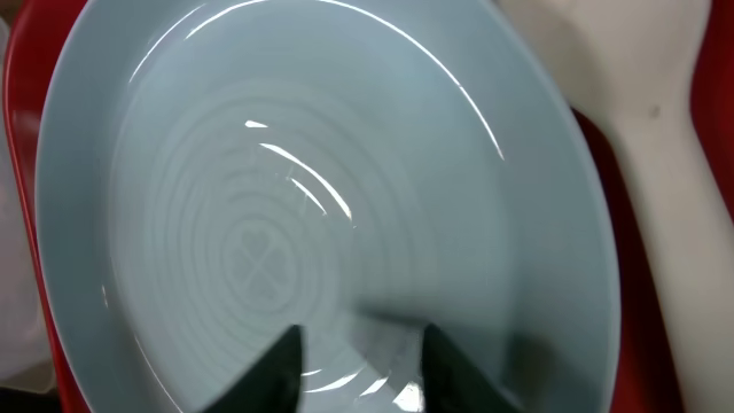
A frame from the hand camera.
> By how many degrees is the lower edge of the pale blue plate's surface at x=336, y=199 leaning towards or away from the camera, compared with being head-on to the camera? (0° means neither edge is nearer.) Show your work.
Normal (right, down, forward): x=-0.40, y=0.11, z=-0.91
Result: Away by 6°.
